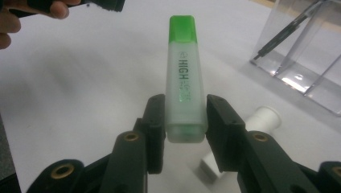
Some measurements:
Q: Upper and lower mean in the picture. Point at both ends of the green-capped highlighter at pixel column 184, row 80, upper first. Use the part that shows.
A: column 180, row 15 and column 189, row 142
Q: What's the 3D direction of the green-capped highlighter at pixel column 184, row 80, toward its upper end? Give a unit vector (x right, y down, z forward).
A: (0.00, -0.80, 0.60)
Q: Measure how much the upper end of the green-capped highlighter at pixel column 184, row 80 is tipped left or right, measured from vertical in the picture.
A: 4° left
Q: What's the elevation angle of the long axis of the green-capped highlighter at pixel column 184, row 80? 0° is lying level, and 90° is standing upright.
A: 3°
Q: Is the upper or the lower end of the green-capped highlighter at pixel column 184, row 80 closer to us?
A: lower
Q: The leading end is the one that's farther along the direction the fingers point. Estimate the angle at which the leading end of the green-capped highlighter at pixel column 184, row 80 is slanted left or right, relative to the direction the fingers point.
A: 0°
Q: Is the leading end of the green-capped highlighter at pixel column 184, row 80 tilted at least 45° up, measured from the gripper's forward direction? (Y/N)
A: N
